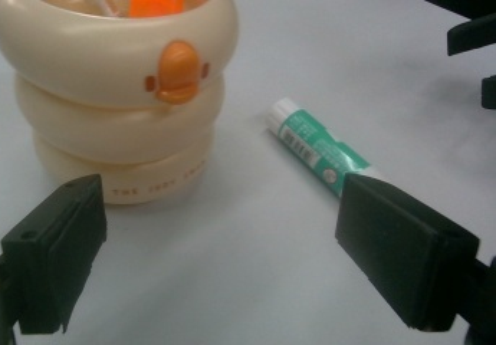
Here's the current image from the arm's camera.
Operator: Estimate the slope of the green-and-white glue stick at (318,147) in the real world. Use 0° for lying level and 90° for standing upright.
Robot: 1 degree.
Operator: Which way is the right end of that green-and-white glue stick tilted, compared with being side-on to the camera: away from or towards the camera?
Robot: Towards.
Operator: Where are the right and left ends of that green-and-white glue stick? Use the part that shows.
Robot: (369,191) and (271,107)
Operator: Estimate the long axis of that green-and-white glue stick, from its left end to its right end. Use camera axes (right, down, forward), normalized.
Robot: [0.62, 0.68, -0.39]
